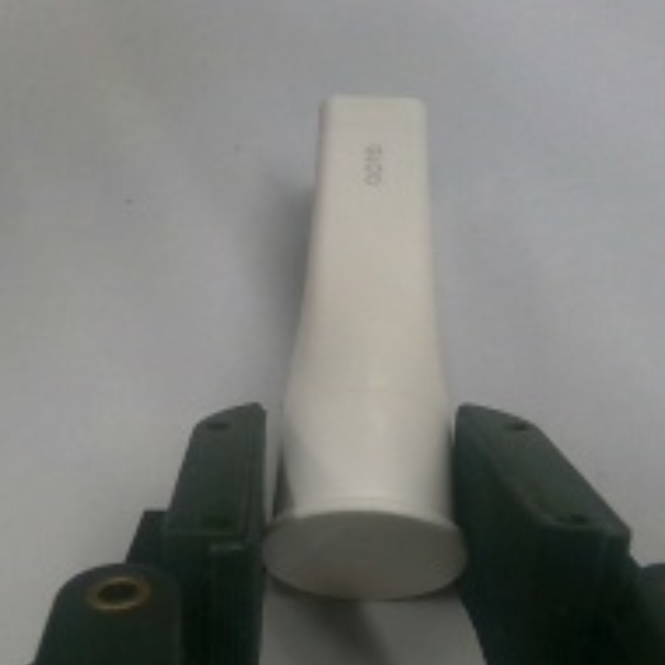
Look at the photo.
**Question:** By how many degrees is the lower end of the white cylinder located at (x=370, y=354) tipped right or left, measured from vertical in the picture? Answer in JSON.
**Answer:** {"direction": "left", "degrees": 1}

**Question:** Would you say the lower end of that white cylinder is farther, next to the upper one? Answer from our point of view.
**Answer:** No

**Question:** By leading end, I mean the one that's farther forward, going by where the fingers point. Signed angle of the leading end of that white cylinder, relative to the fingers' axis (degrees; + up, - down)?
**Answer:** 38

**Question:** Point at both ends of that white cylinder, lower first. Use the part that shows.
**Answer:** (x=367, y=598) and (x=372, y=98)

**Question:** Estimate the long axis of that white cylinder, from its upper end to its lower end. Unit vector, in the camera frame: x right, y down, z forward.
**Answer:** (-0.03, 0.75, -0.66)

